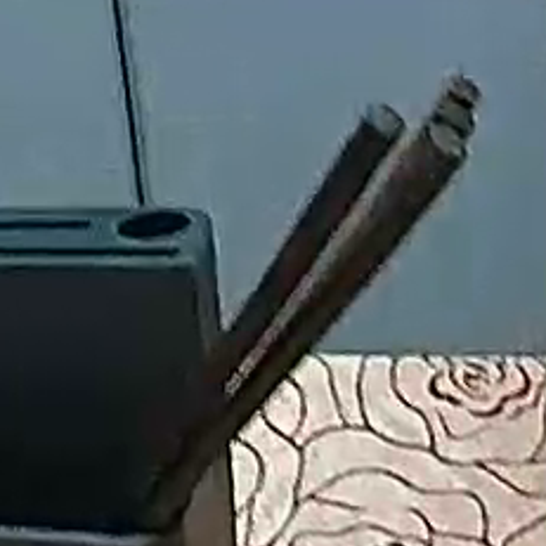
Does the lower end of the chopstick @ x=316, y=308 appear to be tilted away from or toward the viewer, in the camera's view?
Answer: away
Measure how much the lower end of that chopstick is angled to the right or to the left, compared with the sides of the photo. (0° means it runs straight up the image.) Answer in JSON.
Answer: {"direction": "left", "degrees": 39}
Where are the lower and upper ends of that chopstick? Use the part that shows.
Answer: x=141, y=520 and x=482, y=92
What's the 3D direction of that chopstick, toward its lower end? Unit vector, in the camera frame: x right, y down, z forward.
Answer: [-0.46, 0.60, 0.65]
